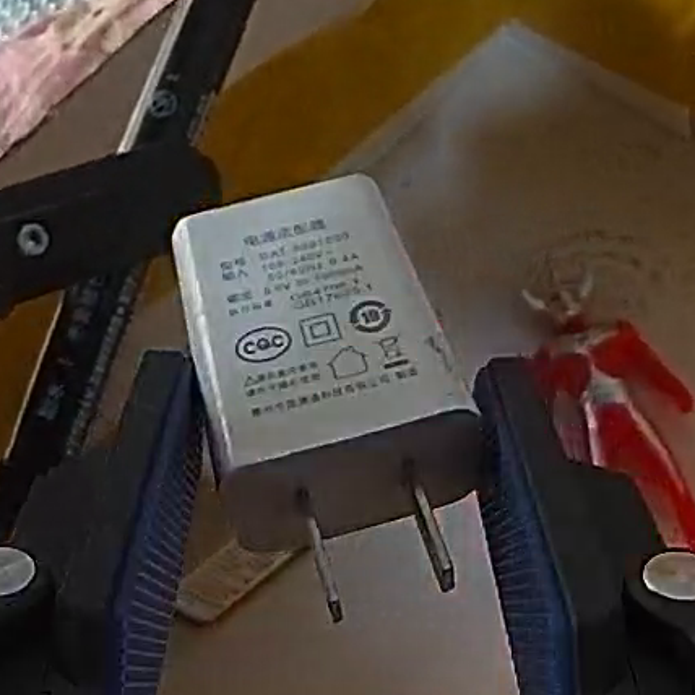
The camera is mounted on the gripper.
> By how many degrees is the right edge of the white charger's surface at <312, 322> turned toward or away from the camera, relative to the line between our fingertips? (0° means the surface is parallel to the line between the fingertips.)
toward the camera by 7 deg
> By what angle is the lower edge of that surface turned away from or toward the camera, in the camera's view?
toward the camera by 40 deg
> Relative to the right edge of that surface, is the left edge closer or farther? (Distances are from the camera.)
farther
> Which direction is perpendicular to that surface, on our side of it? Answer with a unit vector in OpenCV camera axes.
[-0.11, -0.62, -0.77]
